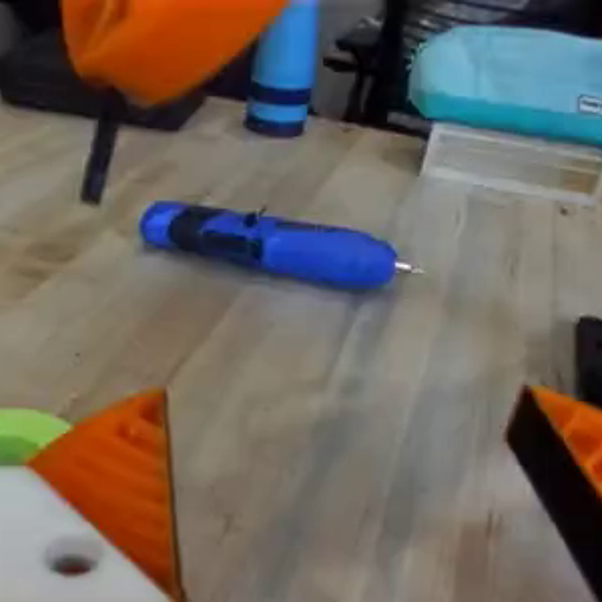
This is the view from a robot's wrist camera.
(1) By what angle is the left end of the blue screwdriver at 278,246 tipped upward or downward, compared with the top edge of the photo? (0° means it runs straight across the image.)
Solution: 11 degrees up
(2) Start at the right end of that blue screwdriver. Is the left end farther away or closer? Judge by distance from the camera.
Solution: Farther away
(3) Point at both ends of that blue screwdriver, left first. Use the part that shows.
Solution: 141,218 and 421,274
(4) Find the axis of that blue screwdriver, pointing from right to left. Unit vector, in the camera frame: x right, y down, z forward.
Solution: x=-0.97, y=-0.22, z=0.10
